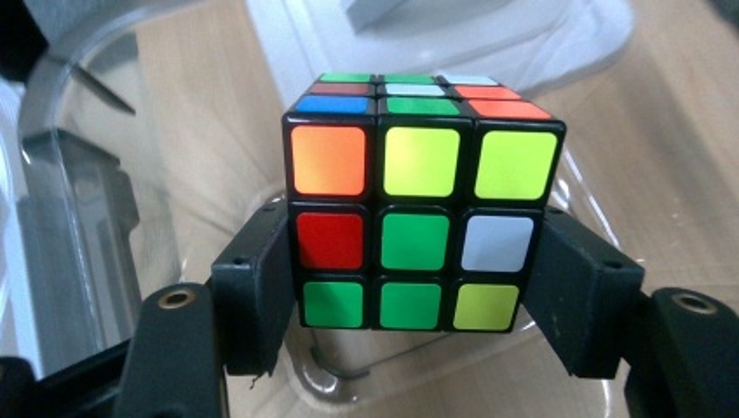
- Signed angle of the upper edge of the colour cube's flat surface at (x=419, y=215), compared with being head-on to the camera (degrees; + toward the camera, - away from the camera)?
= 22
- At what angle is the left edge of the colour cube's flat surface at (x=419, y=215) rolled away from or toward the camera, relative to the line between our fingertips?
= 1 degree away
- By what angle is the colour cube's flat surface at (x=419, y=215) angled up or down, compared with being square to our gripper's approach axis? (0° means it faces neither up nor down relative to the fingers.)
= 4 degrees down
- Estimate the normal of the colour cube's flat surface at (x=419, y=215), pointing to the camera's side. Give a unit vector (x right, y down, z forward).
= x=-0.01, y=0.36, z=-0.93
